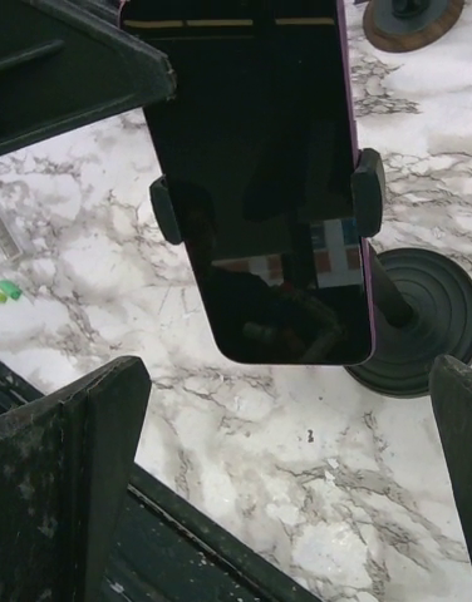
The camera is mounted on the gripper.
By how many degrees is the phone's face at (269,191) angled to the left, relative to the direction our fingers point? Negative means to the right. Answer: 10
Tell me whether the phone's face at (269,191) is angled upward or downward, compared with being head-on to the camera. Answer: Down
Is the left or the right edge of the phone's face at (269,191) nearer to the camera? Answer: The right edge
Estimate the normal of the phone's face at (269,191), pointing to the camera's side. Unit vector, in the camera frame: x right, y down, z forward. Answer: (-0.27, 0.52, -0.81)
